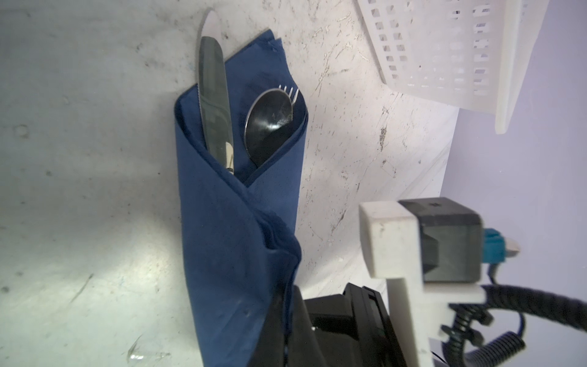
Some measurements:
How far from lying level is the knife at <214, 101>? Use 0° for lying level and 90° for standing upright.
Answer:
8°
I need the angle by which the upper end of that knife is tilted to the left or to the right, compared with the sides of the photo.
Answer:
to the left by 6°
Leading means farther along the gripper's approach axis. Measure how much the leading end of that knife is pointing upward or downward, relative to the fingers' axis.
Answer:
upward by 71°
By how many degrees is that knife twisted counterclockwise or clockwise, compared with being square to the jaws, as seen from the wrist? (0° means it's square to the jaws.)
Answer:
counterclockwise by 4°
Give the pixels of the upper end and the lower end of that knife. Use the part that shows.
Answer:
<205, 9> and <222, 175>
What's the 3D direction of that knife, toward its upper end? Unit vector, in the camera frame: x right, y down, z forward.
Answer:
[-0.07, -0.99, -0.15]
